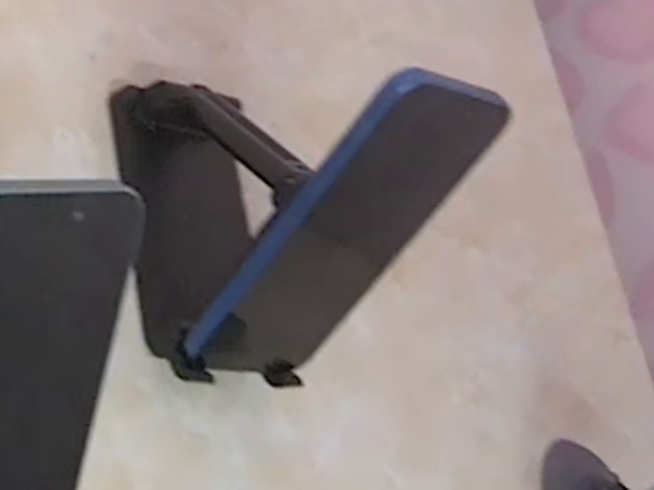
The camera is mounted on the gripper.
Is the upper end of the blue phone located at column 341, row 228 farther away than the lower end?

No.

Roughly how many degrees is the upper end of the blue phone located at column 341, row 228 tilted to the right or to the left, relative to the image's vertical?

39 deg right.

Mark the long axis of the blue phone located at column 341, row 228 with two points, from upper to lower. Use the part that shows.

column 468, row 69 and column 215, row 385

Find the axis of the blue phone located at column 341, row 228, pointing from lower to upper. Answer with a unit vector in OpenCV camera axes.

(0.59, -0.69, -0.43)

